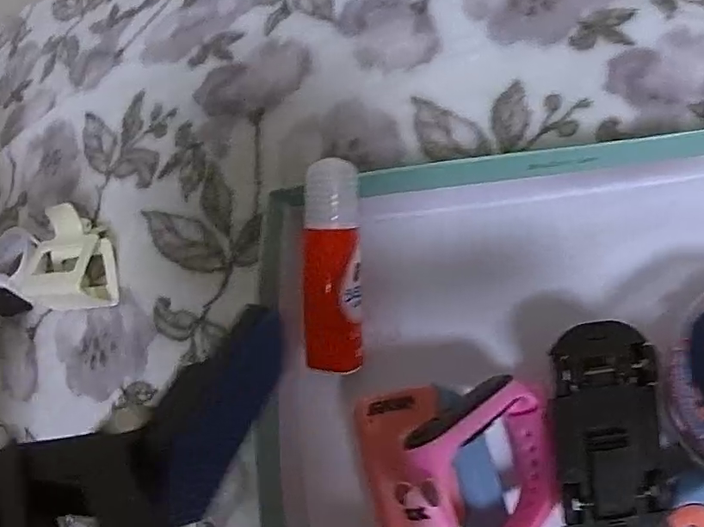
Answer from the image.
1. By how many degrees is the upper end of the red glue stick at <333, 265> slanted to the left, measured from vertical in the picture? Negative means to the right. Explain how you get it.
Ends: upper <335, 157>; lower <334, 372>
Result: 0
